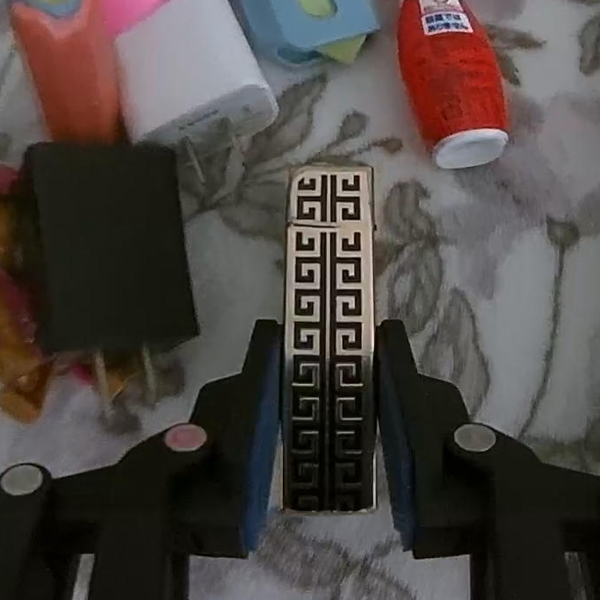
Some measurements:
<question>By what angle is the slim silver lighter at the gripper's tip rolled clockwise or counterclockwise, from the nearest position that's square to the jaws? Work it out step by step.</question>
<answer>Ends: upper 327,164; lower 330,514
Axis, lower to upper (right, down, forward): (0.01, -0.98, 0.19)
Fingers: (0.04, -0.44, 0.90)
Result: Counterclockwise by 1°.</answer>
